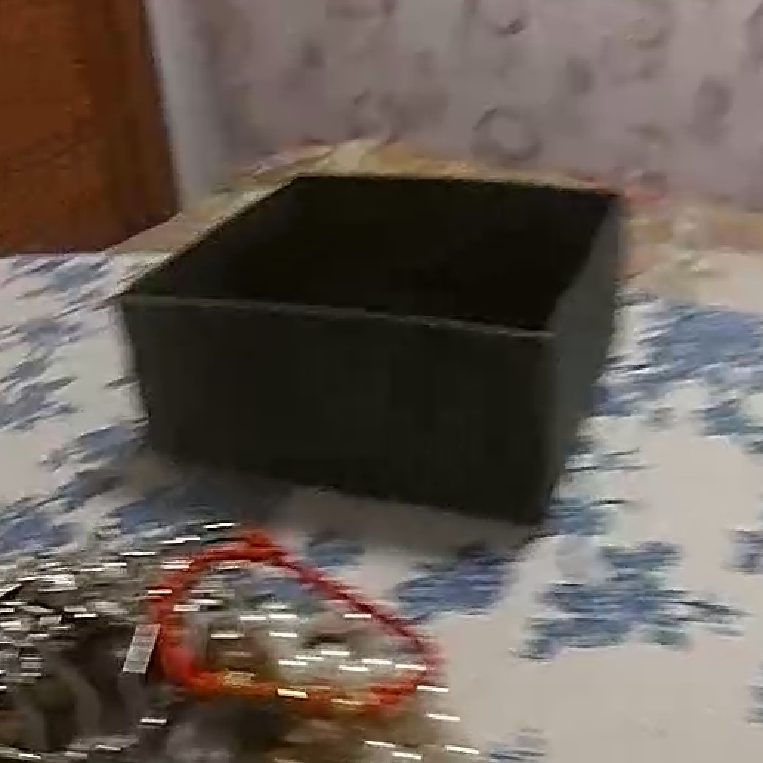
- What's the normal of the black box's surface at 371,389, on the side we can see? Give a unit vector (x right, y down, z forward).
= (-0.35, 0.48, -0.80)
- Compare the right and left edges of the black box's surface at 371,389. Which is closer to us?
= Right.
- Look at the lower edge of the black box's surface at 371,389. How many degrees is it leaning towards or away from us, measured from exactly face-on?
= Away by 32°.
